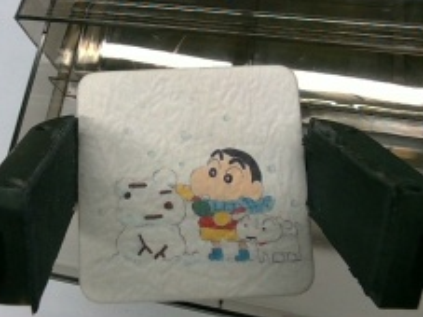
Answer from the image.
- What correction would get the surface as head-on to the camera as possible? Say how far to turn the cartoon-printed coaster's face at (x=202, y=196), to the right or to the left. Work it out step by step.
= Normal (right, down, forward): [0.06, -0.09, -0.99]
Result: Turn it left by 2°.
